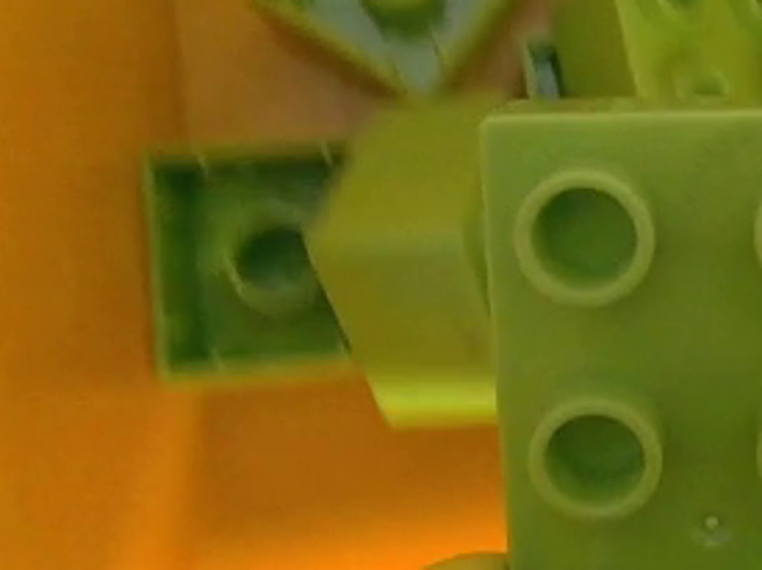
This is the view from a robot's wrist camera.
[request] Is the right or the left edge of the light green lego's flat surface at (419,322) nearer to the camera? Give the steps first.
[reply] Normal (right, down, forward): [-0.31, 0.61, -0.73]
Result: the right edge
